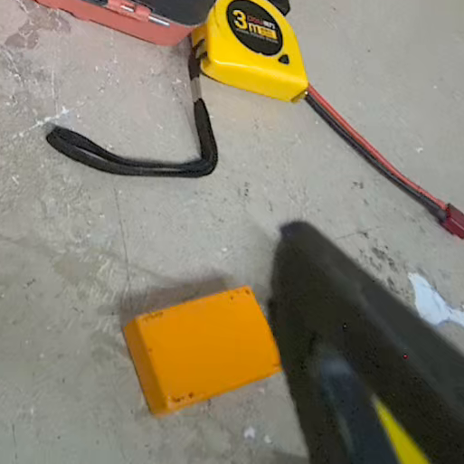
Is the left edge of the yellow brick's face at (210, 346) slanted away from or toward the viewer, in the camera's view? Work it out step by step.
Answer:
Normal (right, down, forward): (0.54, -0.37, -0.75)
Result: Toward the viewer.
